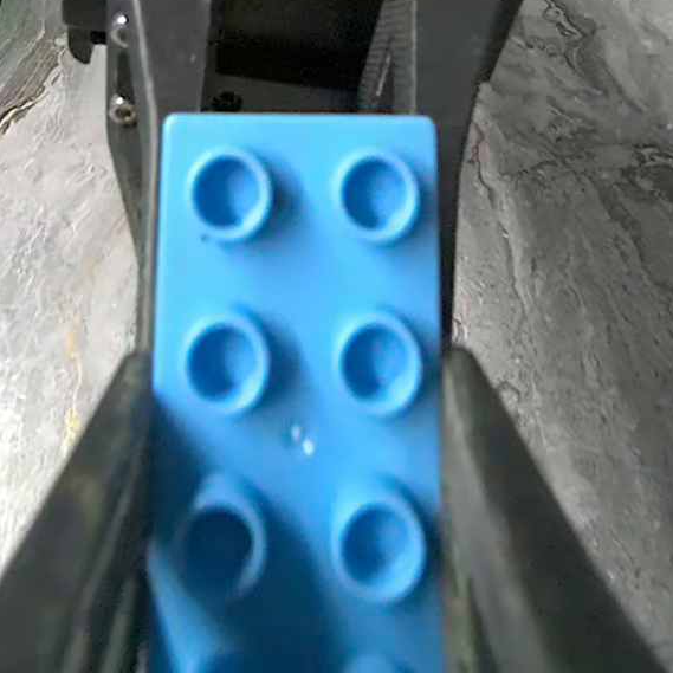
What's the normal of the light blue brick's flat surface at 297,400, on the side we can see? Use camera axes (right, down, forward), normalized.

[0.11, 0.08, -0.99]

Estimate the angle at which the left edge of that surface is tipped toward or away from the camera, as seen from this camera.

Toward by 4 degrees

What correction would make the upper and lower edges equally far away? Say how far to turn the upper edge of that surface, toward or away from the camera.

Turn it away from the camera by 8 degrees

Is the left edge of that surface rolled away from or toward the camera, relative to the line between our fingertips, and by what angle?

Toward by 4 degrees

